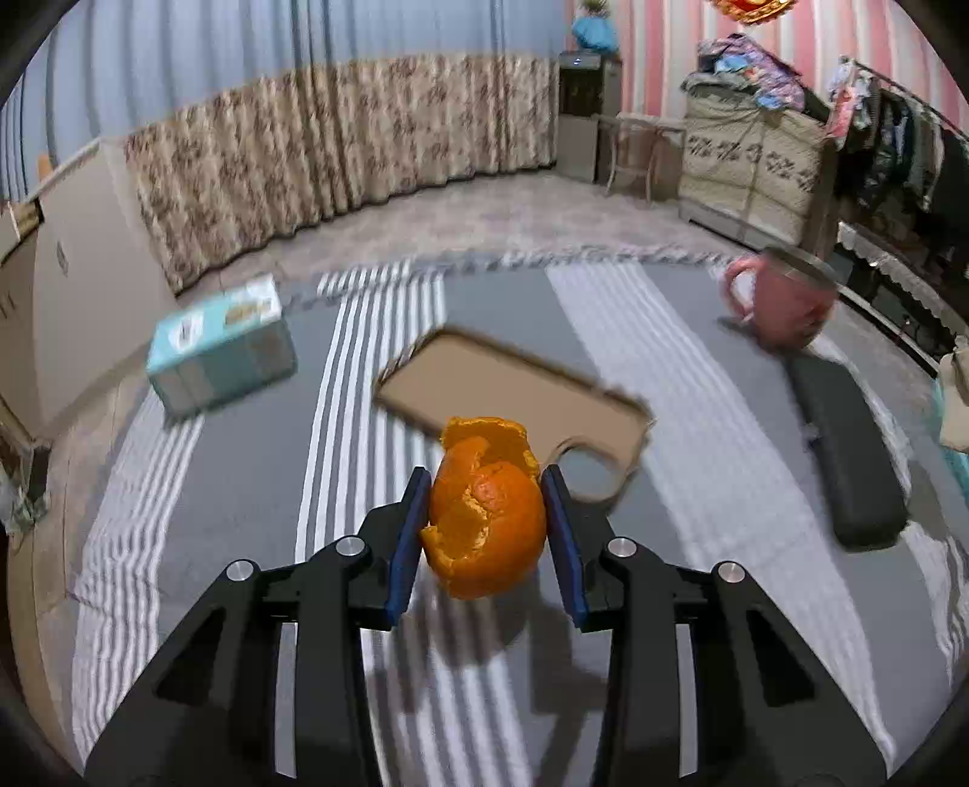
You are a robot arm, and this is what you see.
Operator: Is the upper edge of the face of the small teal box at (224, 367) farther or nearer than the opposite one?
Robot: Nearer.
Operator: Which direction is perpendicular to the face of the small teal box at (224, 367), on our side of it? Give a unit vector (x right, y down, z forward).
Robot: (0.54, 0.54, -0.65)
